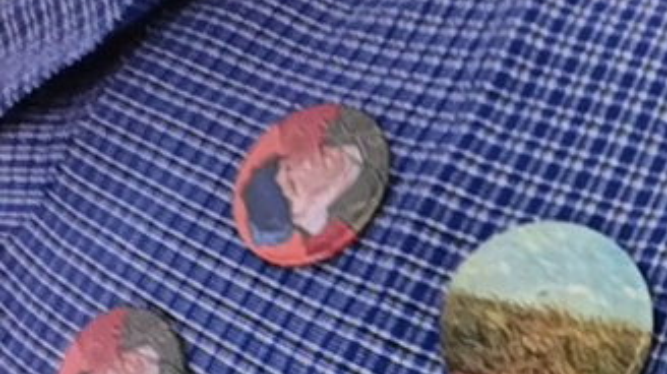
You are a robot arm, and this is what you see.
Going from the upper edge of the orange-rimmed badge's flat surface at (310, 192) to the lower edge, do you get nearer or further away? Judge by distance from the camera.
Nearer
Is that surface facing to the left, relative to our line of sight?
Yes
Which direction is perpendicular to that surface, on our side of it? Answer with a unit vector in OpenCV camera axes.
[-0.40, -0.46, -0.79]
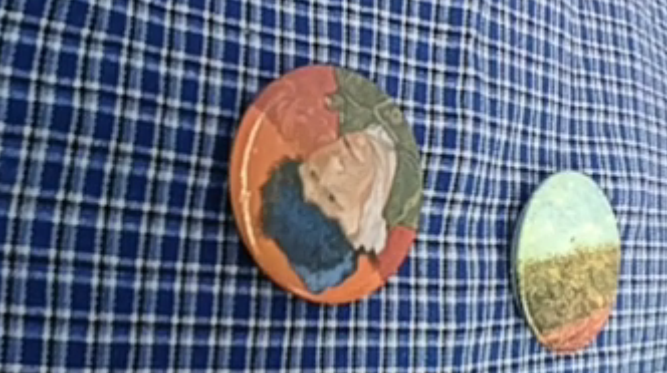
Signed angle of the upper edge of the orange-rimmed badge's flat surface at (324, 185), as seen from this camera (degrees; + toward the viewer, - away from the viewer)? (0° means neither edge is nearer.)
-7
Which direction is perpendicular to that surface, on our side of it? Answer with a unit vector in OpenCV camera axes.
[0.56, -0.10, -0.82]
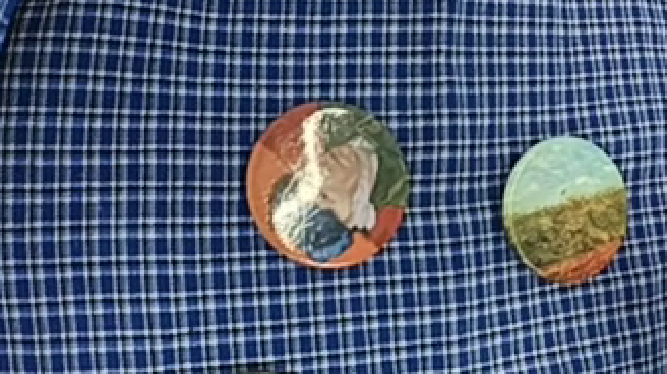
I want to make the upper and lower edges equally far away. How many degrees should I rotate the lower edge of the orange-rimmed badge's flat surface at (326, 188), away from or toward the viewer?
Turn it 3° away from the viewer
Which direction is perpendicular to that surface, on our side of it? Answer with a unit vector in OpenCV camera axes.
[0.21, -0.06, -0.98]
